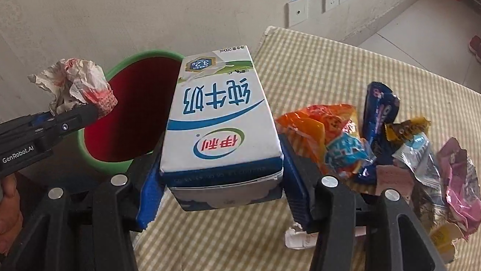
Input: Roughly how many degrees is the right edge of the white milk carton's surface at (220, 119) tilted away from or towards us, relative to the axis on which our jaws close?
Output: Towards us by 10 degrees
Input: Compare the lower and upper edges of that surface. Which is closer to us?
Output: The lower edge
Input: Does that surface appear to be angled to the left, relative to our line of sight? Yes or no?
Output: Yes
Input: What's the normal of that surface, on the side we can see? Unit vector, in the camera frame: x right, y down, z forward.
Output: [-0.11, -0.66, -0.74]
